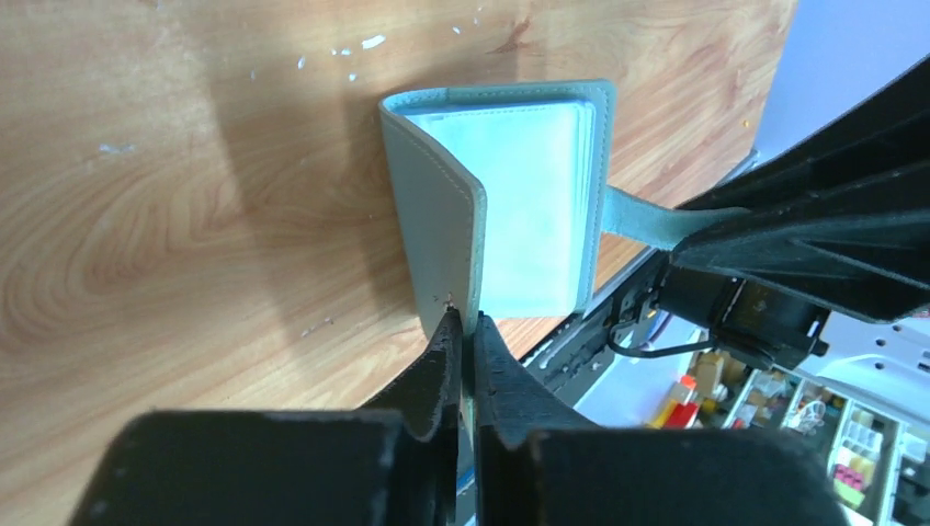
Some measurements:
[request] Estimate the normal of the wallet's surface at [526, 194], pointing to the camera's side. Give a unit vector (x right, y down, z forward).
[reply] x=-0.07, y=0.55, z=-0.83
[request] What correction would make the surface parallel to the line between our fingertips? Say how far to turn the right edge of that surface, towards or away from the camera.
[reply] Turn it away from the camera by 3 deg
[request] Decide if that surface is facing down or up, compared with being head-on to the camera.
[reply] Down
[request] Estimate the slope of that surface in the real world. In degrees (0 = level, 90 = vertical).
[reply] 51 deg
